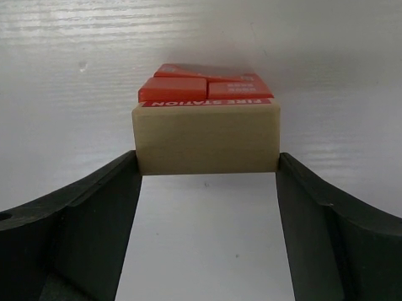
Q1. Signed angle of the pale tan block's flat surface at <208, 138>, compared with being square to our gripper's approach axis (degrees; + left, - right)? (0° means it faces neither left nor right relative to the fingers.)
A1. 1

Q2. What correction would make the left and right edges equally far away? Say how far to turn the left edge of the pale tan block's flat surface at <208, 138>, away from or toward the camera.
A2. turn it toward the camera by 4°

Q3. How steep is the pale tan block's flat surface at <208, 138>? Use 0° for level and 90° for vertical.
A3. 3°

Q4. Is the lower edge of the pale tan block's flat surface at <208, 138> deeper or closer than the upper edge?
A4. deeper

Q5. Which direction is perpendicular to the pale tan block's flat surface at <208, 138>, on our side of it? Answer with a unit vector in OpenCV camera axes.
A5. x=-0.08, y=0.39, z=-0.92

